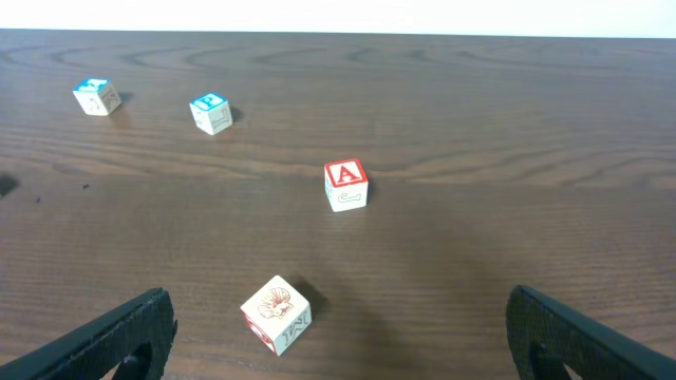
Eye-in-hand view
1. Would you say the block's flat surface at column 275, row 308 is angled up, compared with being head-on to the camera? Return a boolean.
true
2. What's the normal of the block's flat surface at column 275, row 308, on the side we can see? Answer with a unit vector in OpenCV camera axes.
x=0.02, y=-0.68, z=-0.74
